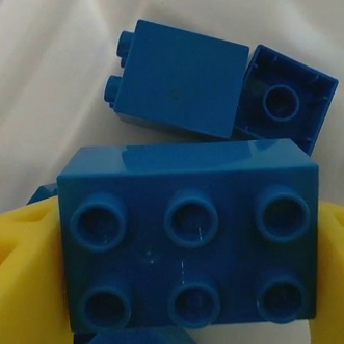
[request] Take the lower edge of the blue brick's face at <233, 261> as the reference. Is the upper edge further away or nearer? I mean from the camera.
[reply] nearer
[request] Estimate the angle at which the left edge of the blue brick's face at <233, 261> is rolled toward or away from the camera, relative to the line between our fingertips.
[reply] away by 1°
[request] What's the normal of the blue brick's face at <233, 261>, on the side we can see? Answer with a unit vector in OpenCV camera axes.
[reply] [-0.07, 0.27, -0.96]
